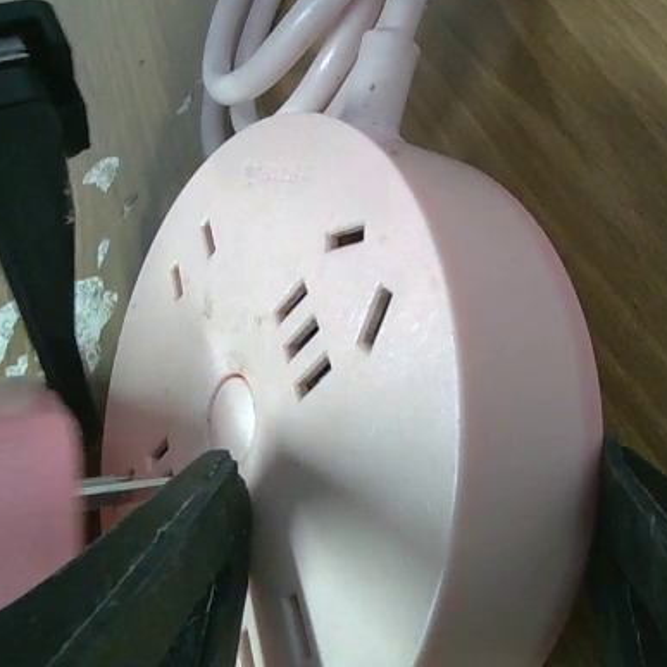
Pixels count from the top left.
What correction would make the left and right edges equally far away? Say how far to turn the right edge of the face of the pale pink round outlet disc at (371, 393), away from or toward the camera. Turn it away from the camera by 48 degrees.
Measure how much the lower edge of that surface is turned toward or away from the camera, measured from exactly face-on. Toward by 3 degrees.
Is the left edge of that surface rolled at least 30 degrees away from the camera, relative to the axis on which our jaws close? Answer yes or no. Yes.
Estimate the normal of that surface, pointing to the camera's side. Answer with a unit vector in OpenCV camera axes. (-0.78, -0.10, -0.62)
